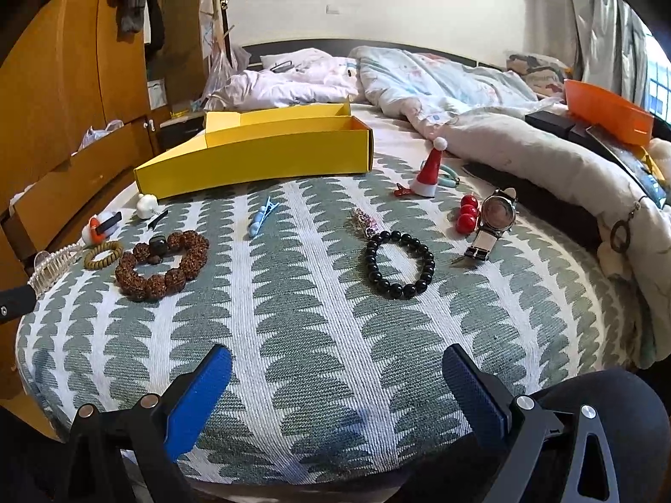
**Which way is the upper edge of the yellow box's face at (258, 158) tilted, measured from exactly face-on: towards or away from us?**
towards us

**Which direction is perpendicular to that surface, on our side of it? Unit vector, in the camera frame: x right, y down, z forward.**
(0.02, 0.54, -0.84)

